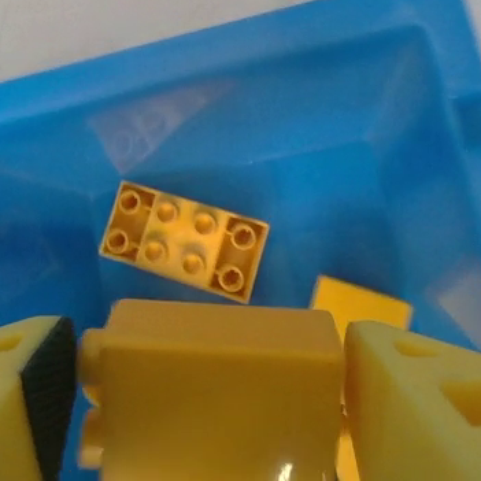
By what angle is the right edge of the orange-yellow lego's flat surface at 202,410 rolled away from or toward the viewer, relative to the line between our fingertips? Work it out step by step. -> Normal (right, down, forward): x=-0.01, y=0.33, z=-0.95
Line between the fingertips: x=1.00, y=0.00, z=0.07
Result: 4° toward.
